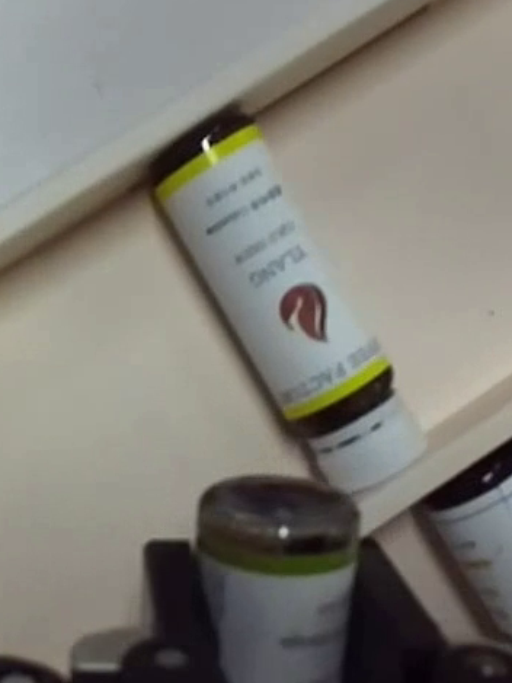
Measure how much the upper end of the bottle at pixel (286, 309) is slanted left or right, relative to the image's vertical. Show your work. Ends: upper (191, 131); lower (379, 482)
Result: 28 degrees left.
